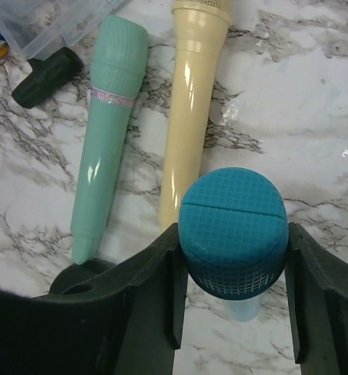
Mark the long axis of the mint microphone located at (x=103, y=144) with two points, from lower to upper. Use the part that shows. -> (x=81, y=264) and (x=127, y=20)
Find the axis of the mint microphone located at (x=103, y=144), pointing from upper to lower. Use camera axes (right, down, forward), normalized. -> (-0.23, 0.92, 0.31)
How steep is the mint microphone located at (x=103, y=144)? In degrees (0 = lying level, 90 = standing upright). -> 4 degrees
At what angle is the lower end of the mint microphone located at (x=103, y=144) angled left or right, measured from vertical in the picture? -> left by 11 degrees
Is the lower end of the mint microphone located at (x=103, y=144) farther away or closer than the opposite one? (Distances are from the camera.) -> farther away
